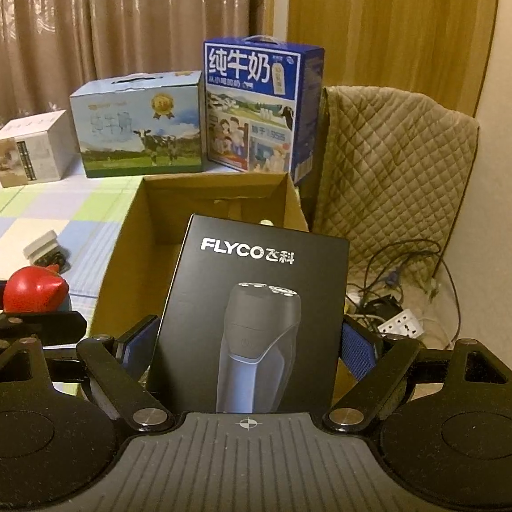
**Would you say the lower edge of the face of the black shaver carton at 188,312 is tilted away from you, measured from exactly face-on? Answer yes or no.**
no

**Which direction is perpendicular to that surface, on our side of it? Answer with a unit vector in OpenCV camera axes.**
(0.04, -0.39, -0.92)

